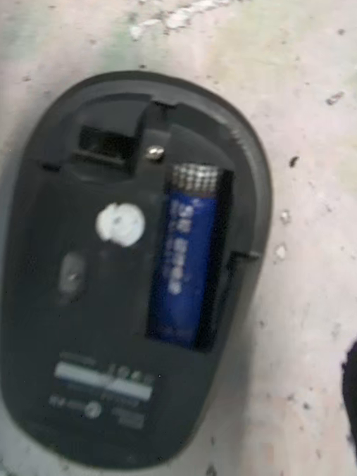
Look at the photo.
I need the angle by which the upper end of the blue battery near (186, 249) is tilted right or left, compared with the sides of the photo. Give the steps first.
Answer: Ends: upper (196, 163); lower (174, 344)
Result: 7° right
